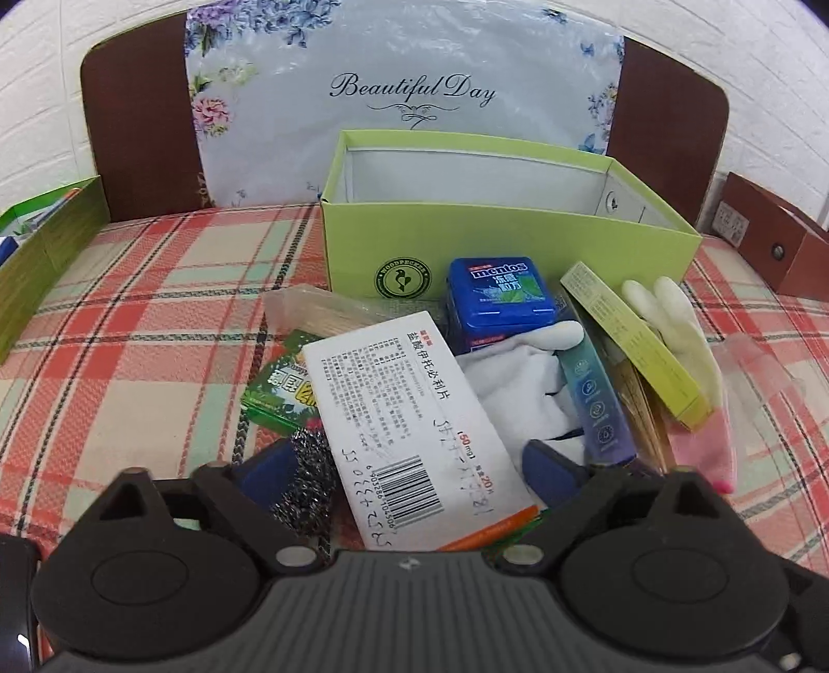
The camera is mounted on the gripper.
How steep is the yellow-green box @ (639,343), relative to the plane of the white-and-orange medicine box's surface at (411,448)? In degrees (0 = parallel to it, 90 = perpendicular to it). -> 7 degrees
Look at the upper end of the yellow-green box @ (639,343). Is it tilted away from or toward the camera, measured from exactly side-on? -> away
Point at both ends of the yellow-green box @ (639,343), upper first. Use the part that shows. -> (569,268) and (701,422)
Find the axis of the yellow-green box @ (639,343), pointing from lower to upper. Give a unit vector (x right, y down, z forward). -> x=-0.28, y=-0.65, z=0.70
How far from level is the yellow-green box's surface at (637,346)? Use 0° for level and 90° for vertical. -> 55 degrees
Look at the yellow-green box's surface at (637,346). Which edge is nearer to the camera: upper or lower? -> lower
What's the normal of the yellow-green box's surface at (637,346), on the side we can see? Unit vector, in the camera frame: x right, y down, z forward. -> x=-0.75, y=-0.30, z=-0.59
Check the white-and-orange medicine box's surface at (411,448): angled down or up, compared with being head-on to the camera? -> up
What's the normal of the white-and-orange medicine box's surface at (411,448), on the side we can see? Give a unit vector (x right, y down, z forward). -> x=0.03, y=-0.64, z=-0.77
